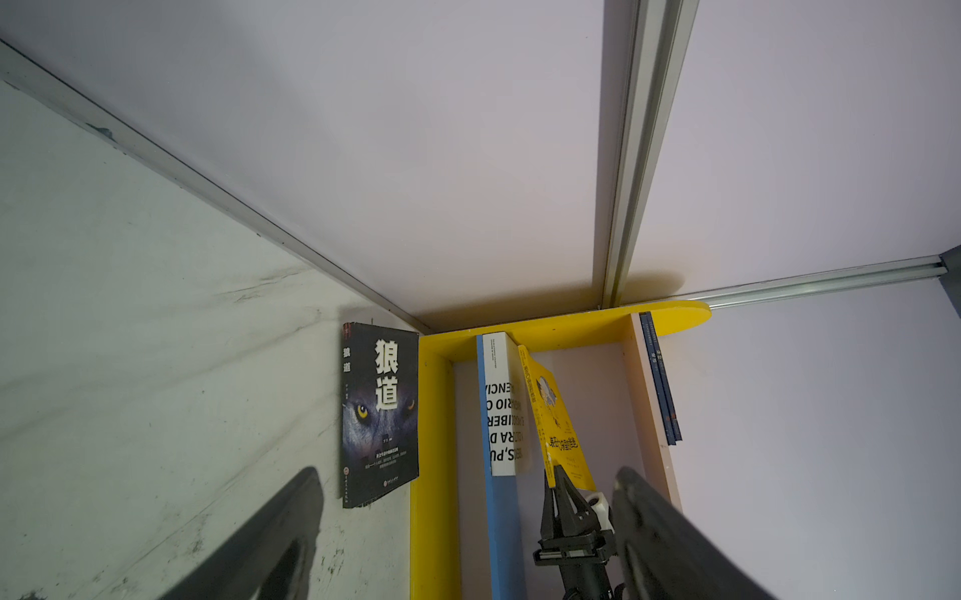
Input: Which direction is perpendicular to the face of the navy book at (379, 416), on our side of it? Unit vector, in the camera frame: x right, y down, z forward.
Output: [0.91, -0.15, -0.38]
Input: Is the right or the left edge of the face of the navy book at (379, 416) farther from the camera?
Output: Right
